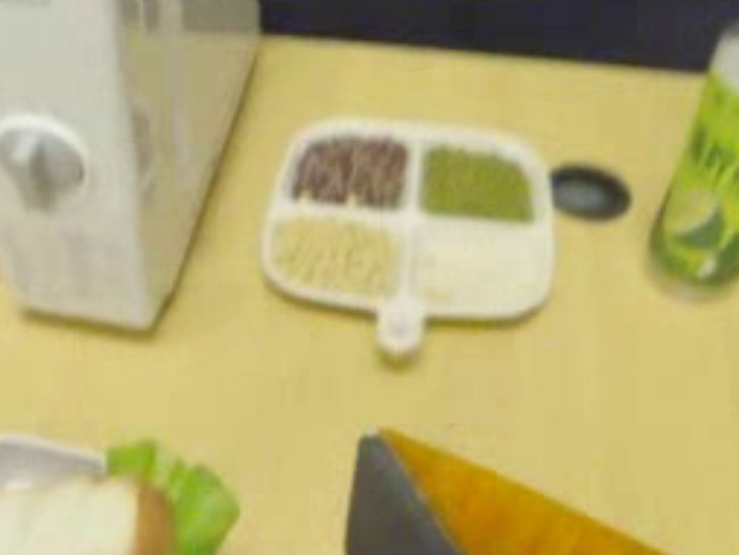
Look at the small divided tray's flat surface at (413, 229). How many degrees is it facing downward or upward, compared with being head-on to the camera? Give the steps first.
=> Normal (right, down, forward): [0.10, -0.66, -0.74]
Result: up by 45 degrees
